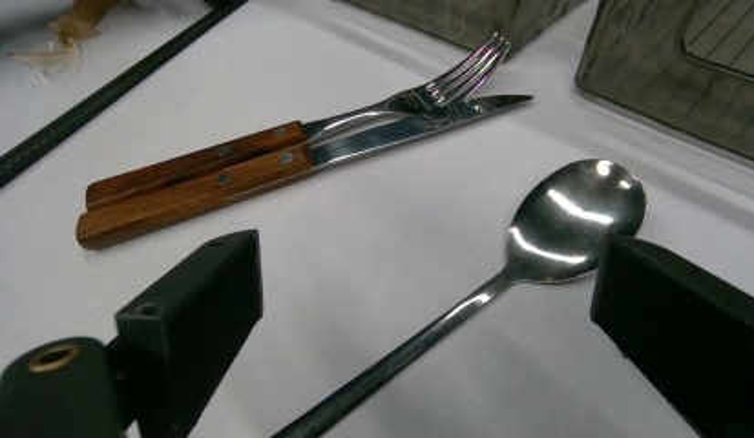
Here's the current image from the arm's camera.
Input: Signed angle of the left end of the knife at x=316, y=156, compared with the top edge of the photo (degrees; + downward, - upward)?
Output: 17
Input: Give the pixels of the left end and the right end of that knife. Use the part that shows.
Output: x=72, y=230 and x=531, y=92
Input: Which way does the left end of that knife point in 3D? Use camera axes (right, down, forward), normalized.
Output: [-0.94, 0.31, -0.14]
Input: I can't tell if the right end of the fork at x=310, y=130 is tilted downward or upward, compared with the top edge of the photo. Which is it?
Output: Upward.
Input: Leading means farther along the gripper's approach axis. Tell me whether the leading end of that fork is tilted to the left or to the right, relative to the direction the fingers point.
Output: To the right.
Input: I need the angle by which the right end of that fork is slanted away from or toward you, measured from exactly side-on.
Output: Away from me by 6°.
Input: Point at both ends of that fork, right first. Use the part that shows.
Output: x=514, y=69 and x=82, y=199
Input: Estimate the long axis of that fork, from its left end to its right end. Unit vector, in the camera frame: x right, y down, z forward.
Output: [0.93, -0.33, 0.16]
